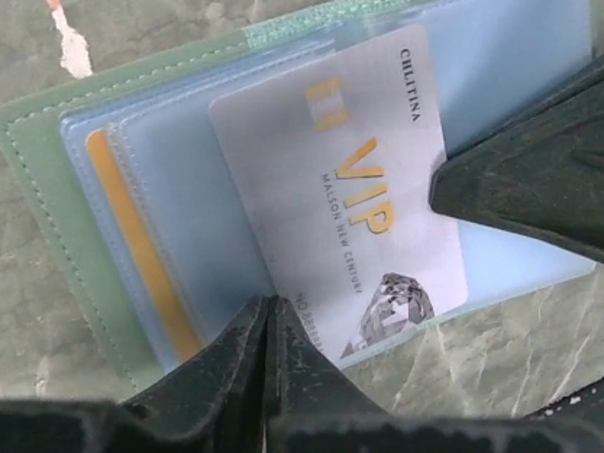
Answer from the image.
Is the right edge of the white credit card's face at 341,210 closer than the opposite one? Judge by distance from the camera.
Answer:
no
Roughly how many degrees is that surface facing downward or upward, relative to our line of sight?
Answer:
downward by 22 degrees
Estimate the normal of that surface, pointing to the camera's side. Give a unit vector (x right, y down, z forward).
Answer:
[0.29, 0.37, -0.88]
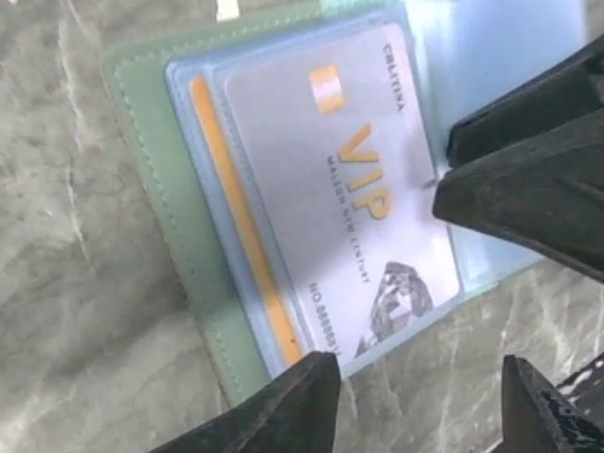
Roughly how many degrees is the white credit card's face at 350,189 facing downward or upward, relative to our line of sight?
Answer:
downward by 9 degrees
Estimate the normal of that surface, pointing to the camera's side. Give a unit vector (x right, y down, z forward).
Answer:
[0.47, 0.17, -0.87]
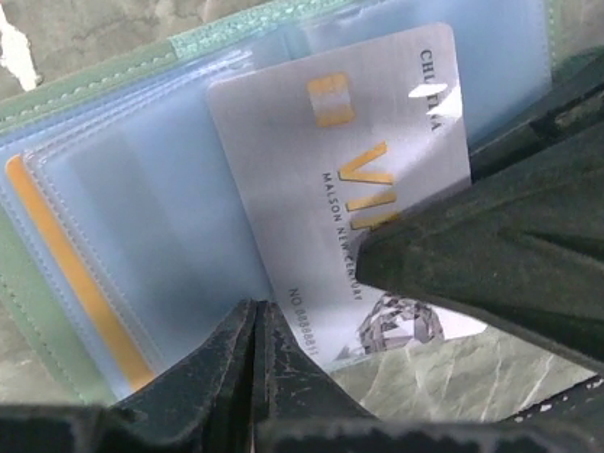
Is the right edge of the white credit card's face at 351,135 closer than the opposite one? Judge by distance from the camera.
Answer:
no
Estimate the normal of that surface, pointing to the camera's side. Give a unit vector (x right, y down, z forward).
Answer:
[0.24, 0.21, -0.95]
